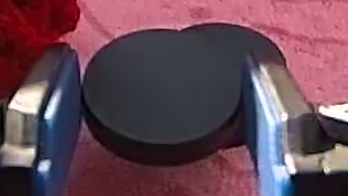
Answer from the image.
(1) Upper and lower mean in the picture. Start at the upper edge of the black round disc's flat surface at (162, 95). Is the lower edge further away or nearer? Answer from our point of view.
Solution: nearer
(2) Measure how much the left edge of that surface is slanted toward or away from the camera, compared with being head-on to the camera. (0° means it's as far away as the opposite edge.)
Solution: 4 degrees away from the camera
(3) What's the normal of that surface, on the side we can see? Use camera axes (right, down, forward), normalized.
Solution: x=-0.05, y=-0.61, z=-0.79
